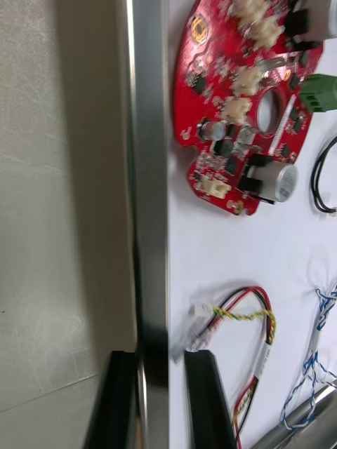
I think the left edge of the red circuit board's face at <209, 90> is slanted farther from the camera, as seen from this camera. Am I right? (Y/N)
N

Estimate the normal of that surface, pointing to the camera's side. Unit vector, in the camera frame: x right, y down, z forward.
x=0.54, y=0.30, z=-0.79

